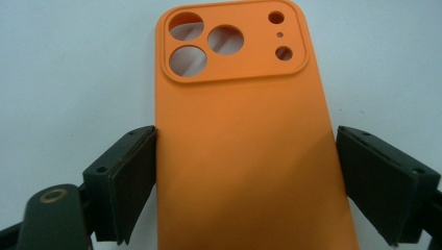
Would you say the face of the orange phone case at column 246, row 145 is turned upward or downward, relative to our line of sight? Up
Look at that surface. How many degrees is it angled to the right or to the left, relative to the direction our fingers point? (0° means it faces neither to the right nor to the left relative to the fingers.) Left by 1°
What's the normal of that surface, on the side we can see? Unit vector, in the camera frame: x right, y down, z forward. (-0.02, -0.26, -0.97)
